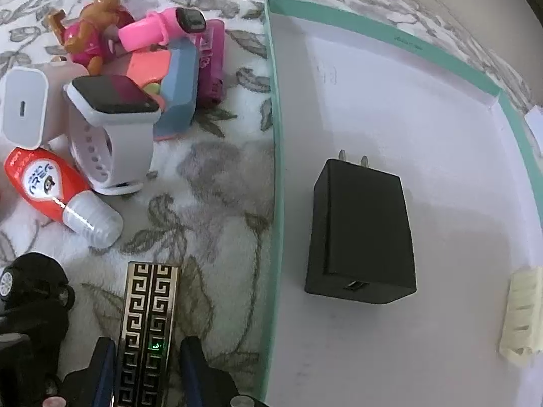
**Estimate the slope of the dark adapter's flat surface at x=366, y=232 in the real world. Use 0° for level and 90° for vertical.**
2 degrees

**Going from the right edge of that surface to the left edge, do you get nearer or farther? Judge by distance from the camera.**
nearer

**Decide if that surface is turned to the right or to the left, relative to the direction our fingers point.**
to the left

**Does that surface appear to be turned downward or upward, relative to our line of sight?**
upward

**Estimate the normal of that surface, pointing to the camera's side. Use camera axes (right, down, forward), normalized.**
(0.17, -0.46, -0.87)

